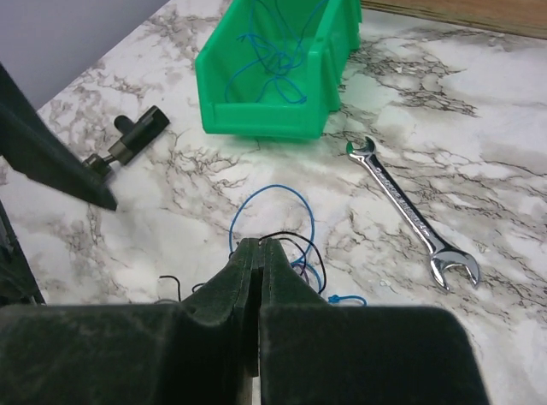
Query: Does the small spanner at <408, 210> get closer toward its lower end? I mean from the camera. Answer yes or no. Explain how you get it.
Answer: Ends: lower <470, 289>; upper <352, 139>
Axis, upper to lower (right, down, forward): x=0.35, y=0.72, z=-0.60
Result: Yes
